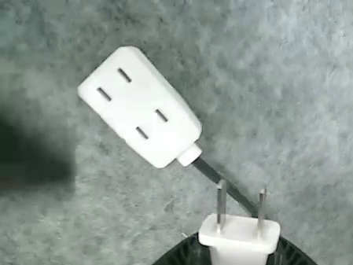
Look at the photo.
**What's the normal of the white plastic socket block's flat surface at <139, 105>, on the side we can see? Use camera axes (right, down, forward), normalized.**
x=-0.05, y=0.16, z=-0.99

